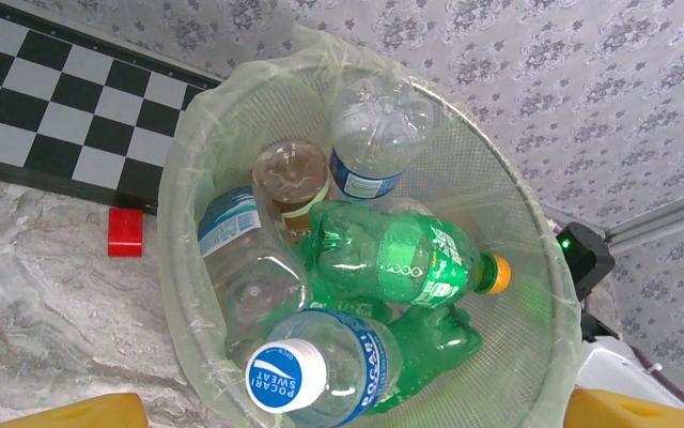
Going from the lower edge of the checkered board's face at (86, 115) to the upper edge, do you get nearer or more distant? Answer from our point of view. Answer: More distant.
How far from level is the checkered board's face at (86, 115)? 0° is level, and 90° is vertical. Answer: 0 degrees.
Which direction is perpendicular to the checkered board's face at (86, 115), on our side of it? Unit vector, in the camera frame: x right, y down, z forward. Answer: (0.42, -0.41, -0.81)
